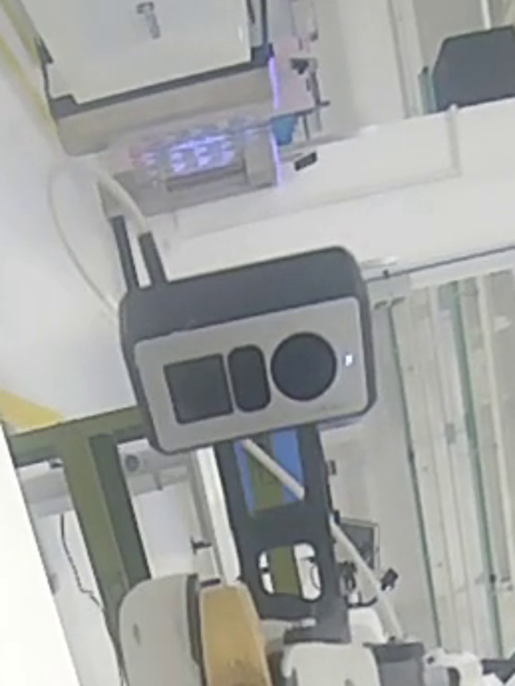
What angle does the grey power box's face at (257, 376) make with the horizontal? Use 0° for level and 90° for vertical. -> 86°
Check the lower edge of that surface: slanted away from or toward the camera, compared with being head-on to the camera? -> away
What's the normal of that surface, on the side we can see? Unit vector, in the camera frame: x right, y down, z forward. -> (0.01, 0.35, -0.94)
